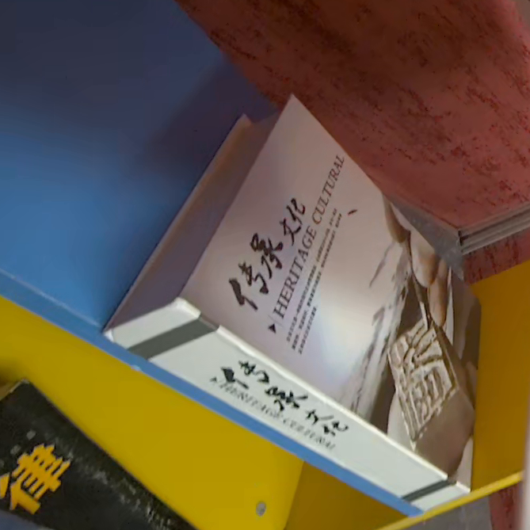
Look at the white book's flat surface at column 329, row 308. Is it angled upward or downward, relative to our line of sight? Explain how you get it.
Normal (right, down, forward): (0.71, -0.29, -0.64)
Result: up

